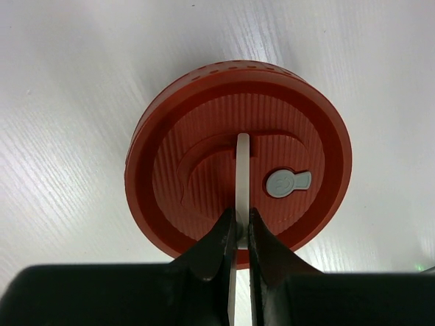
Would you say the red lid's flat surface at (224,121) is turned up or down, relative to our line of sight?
Down.
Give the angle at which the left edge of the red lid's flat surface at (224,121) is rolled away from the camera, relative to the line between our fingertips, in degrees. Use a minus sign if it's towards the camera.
-12
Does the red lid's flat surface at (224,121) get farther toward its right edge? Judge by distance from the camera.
Yes.
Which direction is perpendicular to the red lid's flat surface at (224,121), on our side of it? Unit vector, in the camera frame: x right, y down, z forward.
x=0.12, y=0.43, z=-0.89
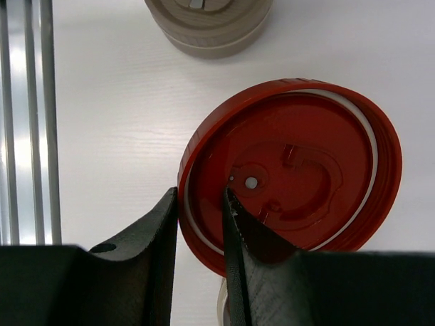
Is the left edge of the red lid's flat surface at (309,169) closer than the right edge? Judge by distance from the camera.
Yes.
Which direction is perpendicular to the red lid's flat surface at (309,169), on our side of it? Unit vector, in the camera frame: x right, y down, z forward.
x=0.11, y=0.37, z=-0.92
